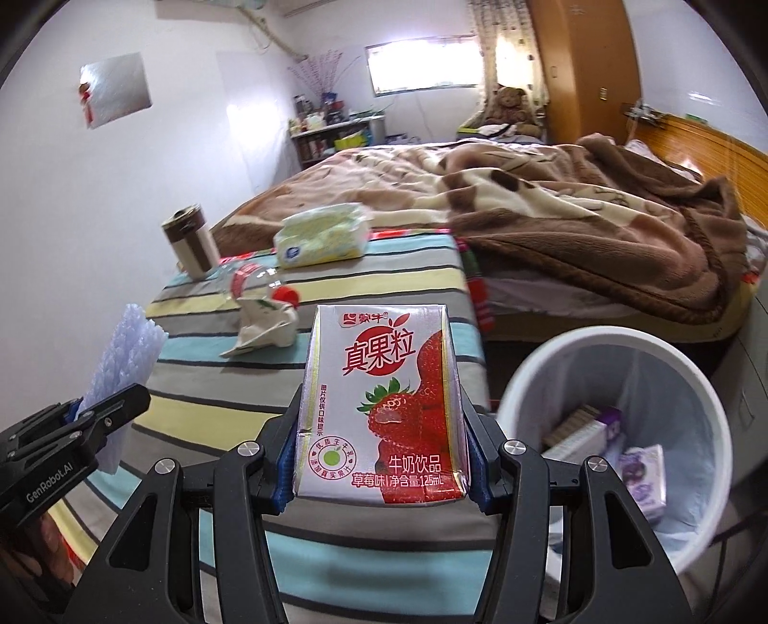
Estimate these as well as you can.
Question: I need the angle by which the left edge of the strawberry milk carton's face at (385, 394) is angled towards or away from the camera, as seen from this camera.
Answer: away from the camera by 2°

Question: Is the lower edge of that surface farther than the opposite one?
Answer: nope

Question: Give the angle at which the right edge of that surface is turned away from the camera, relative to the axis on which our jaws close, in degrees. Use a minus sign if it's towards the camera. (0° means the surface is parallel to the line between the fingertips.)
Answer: -4

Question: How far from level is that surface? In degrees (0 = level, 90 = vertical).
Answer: 19°

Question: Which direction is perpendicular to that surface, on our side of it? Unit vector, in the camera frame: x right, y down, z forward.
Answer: (-0.04, -0.56, -0.83)

